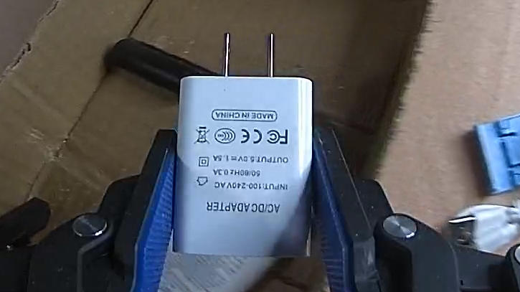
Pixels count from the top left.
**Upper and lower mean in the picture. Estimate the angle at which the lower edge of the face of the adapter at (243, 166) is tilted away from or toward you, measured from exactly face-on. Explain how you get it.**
Normal (right, down, forward): (-0.03, -0.07, -1.00)
Result: toward by 2 degrees

